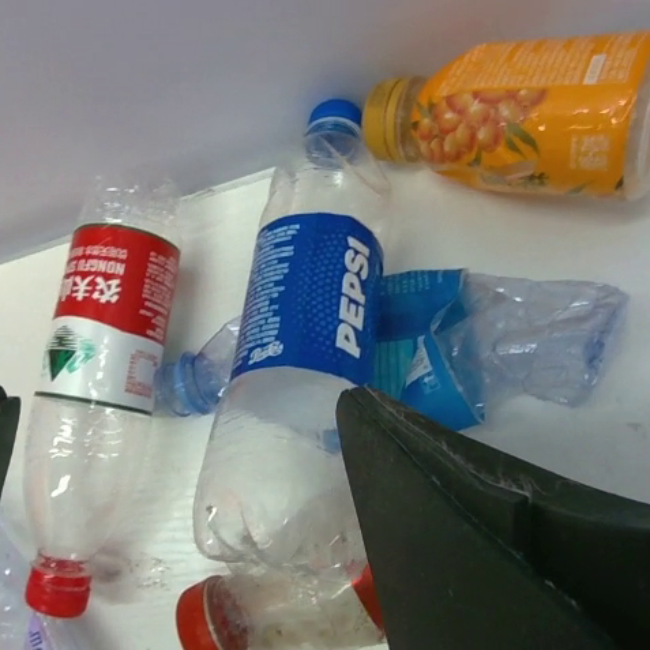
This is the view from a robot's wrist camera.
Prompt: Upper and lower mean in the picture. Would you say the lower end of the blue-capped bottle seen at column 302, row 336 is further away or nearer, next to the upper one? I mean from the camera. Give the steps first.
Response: Ends: lower column 260, row 569; upper column 344, row 100
Axis, upper to lower (right, down, forward): (-0.12, 0.82, -0.56)
Result: nearer

